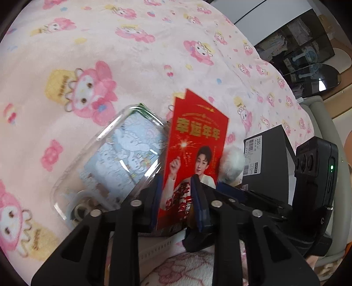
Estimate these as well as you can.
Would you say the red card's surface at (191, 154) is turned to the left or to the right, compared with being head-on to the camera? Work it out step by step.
Normal (right, down, forward): [0.58, 0.06, -0.82]
Result: To the right

